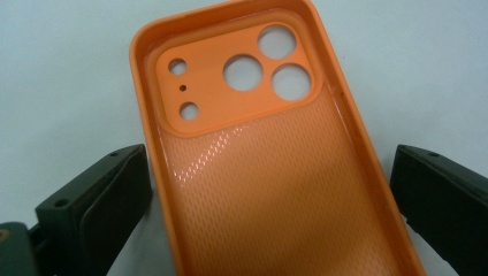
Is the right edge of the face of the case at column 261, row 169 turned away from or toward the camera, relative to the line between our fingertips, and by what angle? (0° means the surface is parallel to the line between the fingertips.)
Away by 1 degree
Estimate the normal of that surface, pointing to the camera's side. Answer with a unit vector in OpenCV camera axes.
[0.01, -0.22, -0.97]
